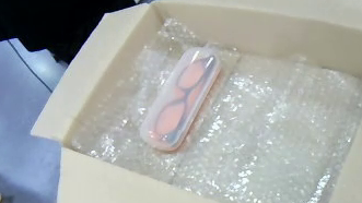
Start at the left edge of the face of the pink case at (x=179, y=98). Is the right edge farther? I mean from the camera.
No.
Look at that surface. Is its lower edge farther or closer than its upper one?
Closer.
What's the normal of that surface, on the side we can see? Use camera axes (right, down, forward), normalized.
x=-0.34, y=-0.52, z=-0.78
